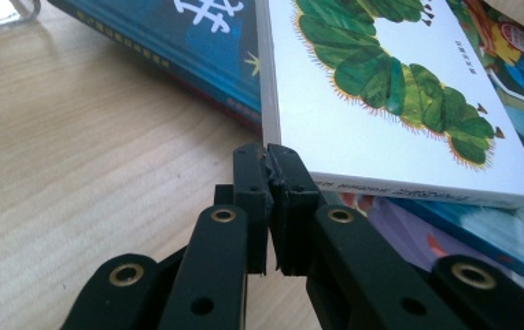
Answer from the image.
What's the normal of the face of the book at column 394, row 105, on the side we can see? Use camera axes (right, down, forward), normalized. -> [0.32, -0.40, -0.86]
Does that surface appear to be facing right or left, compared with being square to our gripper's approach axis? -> Right.
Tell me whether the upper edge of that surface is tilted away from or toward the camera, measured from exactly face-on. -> Away from the camera.
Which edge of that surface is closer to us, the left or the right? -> The left edge.
